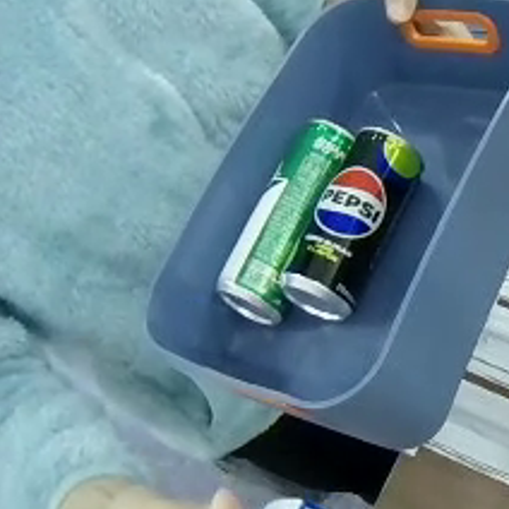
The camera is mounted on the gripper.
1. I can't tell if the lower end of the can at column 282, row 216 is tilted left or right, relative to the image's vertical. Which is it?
Left.
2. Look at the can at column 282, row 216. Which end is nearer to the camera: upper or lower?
The lower end.
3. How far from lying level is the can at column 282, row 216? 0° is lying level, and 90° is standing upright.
5 degrees.
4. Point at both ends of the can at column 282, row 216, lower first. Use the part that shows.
column 235, row 311 and column 334, row 123
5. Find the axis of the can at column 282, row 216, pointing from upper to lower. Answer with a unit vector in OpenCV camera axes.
(-0.47, 0.87, -0.15)
